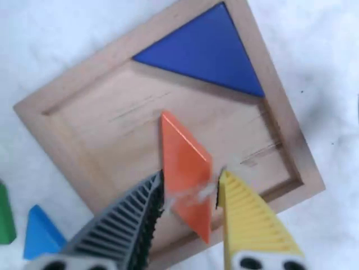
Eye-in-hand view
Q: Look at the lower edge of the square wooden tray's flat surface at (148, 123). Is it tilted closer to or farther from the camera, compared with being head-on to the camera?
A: Farther.
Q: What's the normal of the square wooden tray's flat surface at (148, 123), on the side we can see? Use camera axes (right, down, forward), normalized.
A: (0.02, 0.26, -0.96)
